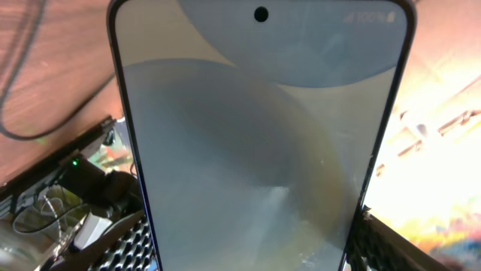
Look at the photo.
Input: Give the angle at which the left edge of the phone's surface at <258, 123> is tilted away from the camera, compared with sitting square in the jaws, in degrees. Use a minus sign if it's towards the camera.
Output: 2
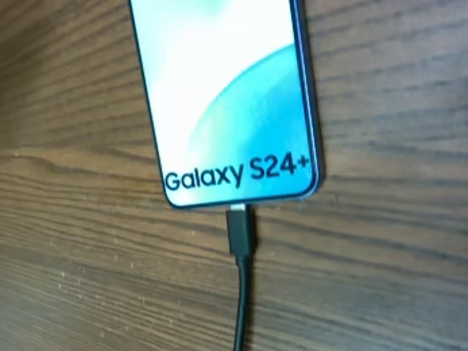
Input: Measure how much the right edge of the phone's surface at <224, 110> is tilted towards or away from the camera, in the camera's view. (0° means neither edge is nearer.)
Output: towards the camera by 30 degrees
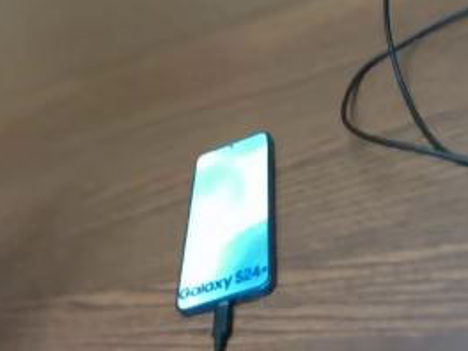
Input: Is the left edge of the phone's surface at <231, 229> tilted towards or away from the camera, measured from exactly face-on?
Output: away from the camera
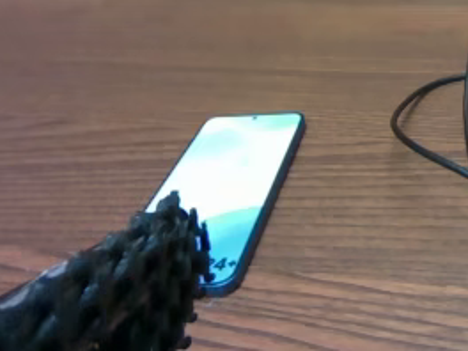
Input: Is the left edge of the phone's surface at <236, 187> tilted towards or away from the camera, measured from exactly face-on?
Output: away from the camera
